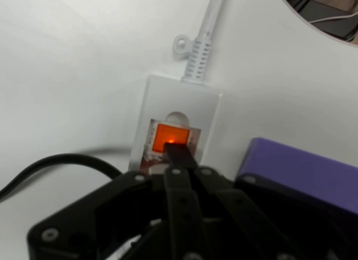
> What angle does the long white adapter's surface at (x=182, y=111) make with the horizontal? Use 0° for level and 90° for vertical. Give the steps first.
Normal (right, down, forward): [0.08, 0.25, -0.97]
Up: [0.07, 0.23, -0.97]
Result: 1 degree
